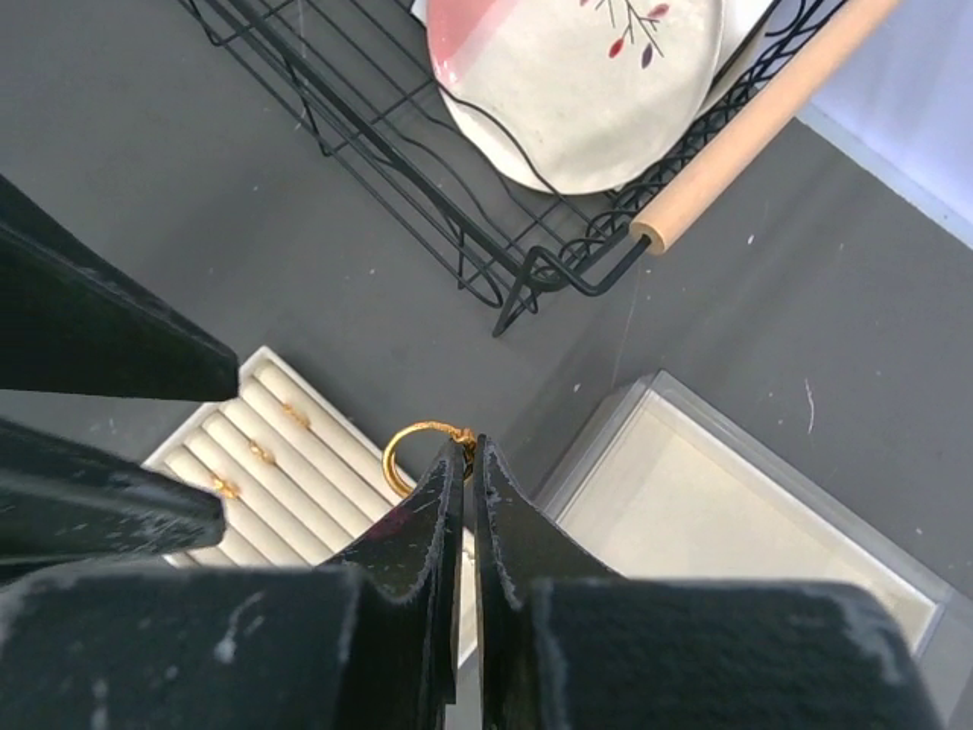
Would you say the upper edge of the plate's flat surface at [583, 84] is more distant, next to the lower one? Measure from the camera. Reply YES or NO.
NO
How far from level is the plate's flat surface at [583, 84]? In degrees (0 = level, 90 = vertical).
59 deg.
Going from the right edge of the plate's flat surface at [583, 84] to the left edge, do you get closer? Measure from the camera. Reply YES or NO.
NO
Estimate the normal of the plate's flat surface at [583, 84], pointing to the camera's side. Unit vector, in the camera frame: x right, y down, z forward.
(-0.55, 0.49, -0.68)
